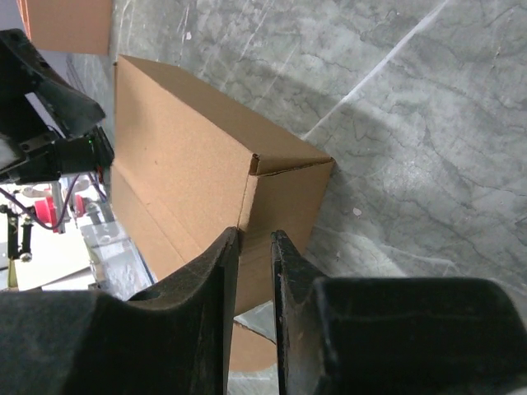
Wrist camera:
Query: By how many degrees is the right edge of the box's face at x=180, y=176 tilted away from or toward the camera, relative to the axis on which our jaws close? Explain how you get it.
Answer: Normal (right, down, forward): (-0.75, 0.14, -0.64)
Line between the fingertips: (1.00, 0.01, -0.02)
Result: 48 deg toward the camera
